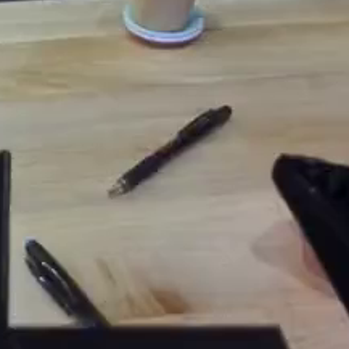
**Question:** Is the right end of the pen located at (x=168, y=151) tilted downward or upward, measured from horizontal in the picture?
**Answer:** Upward

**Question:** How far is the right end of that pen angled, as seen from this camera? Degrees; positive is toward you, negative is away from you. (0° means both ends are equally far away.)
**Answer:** -42

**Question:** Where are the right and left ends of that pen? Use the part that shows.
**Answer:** (x=228, y=106) and (x=110, y=195)

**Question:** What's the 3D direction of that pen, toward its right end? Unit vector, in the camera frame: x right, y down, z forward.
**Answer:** x=0.59, y=-0.49, z=0.64

